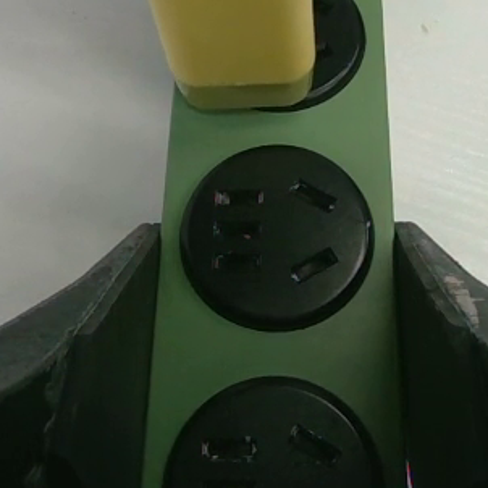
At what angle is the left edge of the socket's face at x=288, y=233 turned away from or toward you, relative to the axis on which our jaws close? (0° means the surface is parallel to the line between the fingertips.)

1° away

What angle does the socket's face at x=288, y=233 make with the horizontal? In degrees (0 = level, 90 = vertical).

3°

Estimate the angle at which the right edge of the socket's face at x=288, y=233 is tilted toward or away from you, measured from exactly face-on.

1° toward

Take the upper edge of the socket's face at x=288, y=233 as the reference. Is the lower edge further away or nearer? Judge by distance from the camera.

nearer

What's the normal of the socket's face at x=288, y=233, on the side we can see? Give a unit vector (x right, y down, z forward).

(-0.07, -0.32, -0.94)

